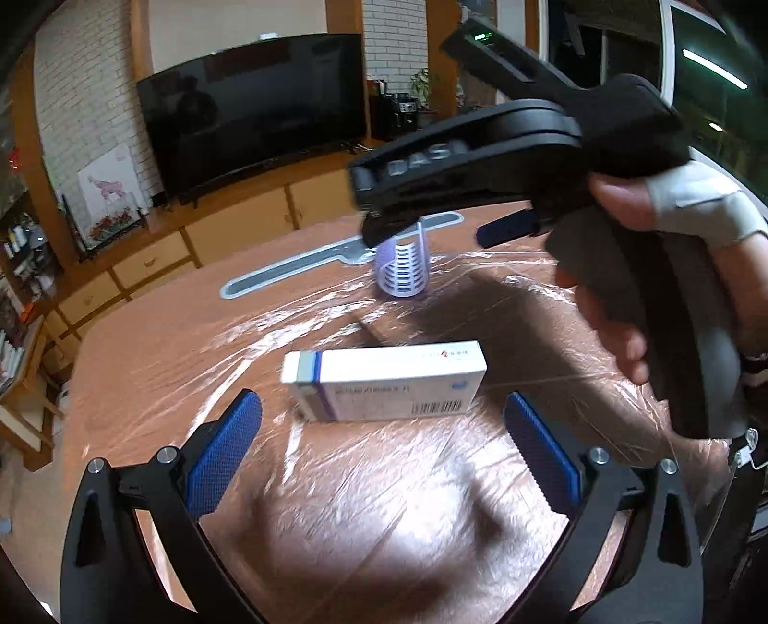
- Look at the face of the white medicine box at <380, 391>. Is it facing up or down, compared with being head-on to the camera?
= Down
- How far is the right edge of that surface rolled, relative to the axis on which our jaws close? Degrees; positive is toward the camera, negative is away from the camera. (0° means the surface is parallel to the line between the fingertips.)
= -2
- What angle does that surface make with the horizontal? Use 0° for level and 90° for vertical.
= 88°
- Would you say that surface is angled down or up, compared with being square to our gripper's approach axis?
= Down
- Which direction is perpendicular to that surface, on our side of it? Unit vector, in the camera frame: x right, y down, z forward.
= [0.05, 0.70, -0.71]
